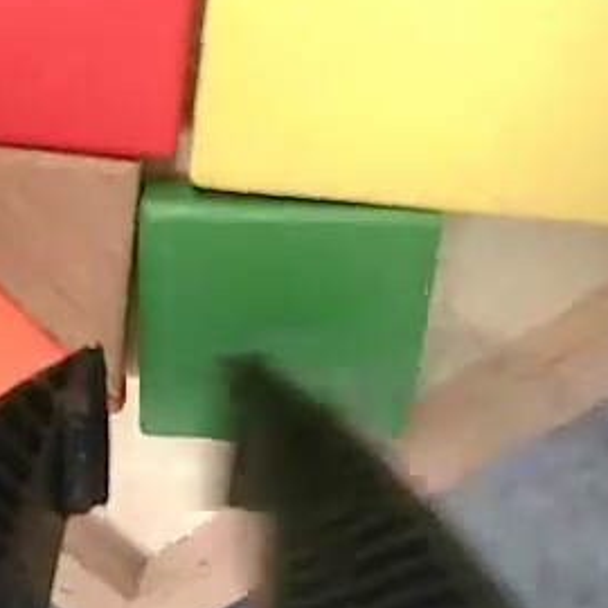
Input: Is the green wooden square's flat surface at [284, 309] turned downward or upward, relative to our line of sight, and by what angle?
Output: 35 degrees downward
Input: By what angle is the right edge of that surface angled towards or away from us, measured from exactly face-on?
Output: 8 degrees away from us
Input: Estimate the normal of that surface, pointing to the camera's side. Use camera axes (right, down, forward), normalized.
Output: (0.13, 0.57, -0.81)
